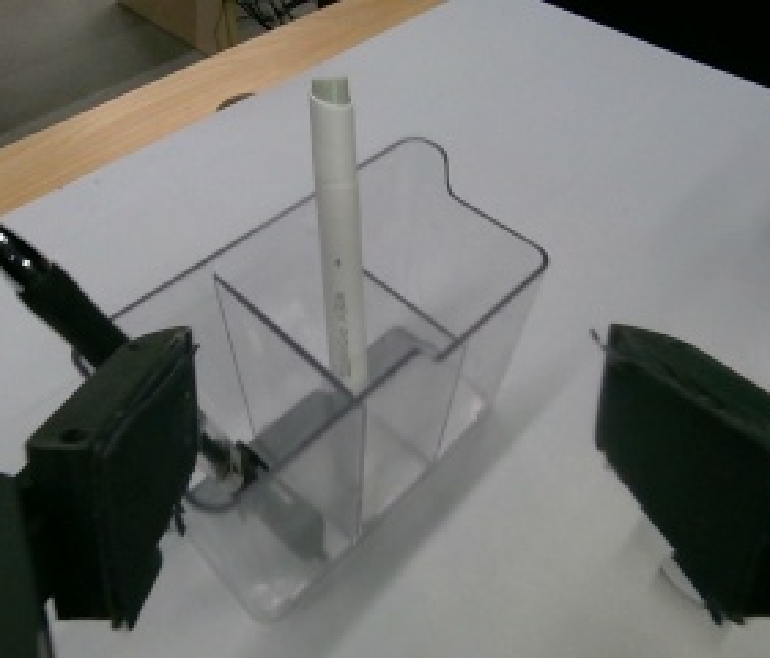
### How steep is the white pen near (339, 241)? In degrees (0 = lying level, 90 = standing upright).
61°

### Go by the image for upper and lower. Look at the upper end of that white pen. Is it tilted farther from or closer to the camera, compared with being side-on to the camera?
Closer to the camera

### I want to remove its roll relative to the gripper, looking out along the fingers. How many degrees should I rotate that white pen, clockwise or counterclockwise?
Turn it clockwise by 4°

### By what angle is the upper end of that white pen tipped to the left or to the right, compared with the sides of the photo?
To the left by 4°

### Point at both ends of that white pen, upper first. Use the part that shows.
(329, 77) and (350, 394)

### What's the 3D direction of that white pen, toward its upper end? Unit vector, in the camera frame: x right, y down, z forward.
[-0.04, -0.92, -0.39]

